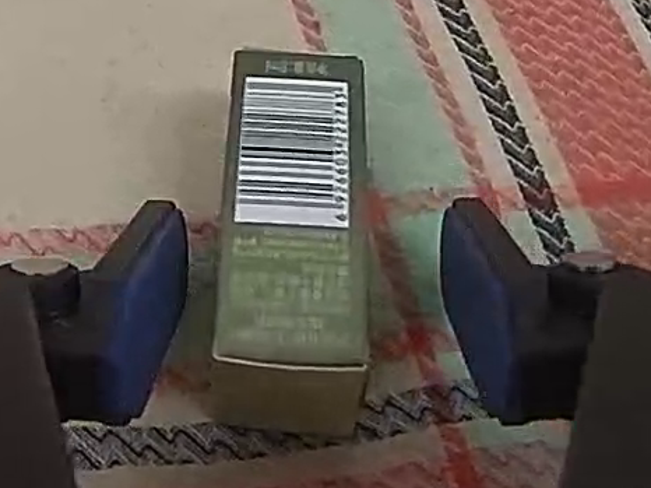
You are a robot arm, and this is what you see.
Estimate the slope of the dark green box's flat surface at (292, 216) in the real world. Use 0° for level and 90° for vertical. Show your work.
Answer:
Normal (right, down, forward): x=0.06, y=-0.56, z=-0.83
Up: x=0.20, y=-0.51, z=-0.84
Result: 8°
